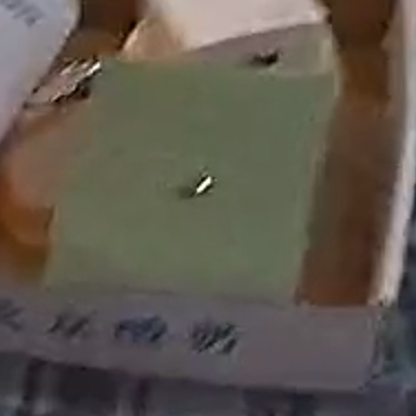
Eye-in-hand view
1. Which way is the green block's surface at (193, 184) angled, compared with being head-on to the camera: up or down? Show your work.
Normal (right, down, forward): [-0.04, -0.29, -0.96]
Result: Up.
